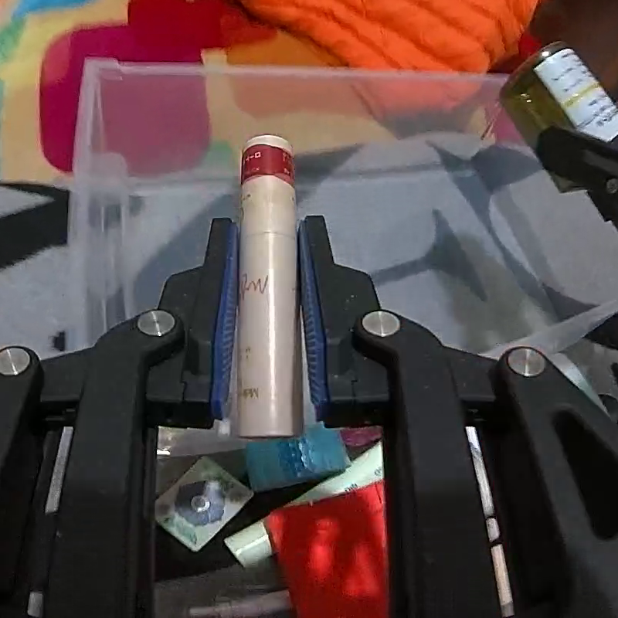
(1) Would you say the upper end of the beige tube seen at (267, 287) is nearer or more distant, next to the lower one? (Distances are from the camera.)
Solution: more distant
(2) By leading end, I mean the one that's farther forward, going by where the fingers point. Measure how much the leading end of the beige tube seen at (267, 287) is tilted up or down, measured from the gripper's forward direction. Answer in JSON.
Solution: {"direction": "up", "degrees": 26}
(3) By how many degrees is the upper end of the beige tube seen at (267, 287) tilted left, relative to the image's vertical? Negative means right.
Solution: 0
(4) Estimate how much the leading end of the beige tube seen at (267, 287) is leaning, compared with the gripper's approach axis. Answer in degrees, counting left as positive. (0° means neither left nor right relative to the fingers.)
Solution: 0
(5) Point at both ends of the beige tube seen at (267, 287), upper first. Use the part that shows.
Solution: (267, 135) and (268, 437)
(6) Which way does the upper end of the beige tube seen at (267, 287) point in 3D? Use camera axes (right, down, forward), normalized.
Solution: (-0.06, -0.91, 0.41)
